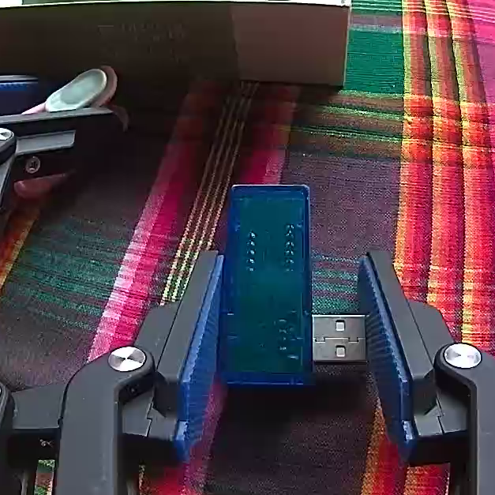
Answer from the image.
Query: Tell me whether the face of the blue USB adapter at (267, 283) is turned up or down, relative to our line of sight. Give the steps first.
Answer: Normal (right, down, forward): [-0.19, -0.39, -0.90]
Result: up
